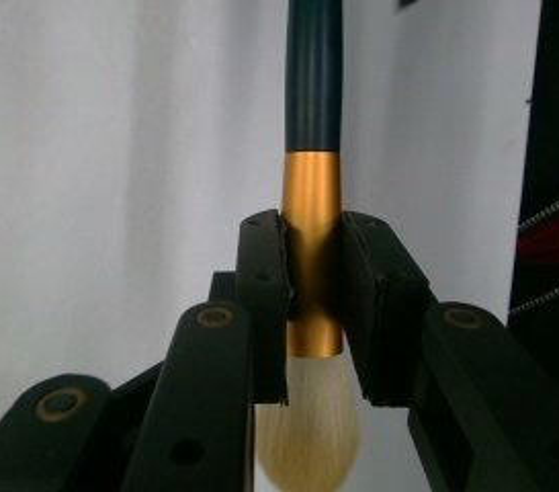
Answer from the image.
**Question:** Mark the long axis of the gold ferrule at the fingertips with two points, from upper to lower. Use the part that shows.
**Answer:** [309, 152] and [315, 357]

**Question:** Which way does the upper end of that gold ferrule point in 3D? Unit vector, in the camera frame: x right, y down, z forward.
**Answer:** x=-0.03, y=-0.99, z=-0.10

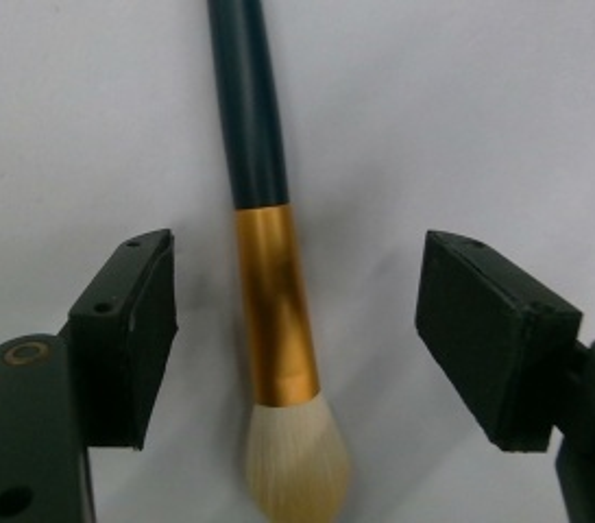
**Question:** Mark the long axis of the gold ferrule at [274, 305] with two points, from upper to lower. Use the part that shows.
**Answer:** [262, 209] and [286, 404]

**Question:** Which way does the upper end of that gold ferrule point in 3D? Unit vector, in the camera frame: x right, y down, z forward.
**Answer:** x=-0.11, y=-0.97, z=-0.21

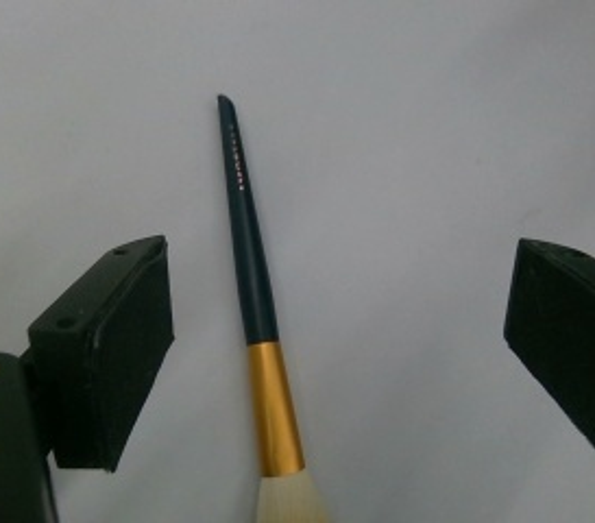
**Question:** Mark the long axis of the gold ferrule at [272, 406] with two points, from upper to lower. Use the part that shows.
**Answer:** [263, 342] and [282, 475]

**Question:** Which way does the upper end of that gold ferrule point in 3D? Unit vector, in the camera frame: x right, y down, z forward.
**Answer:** x=-0.15, y=-0.97, z=0.21

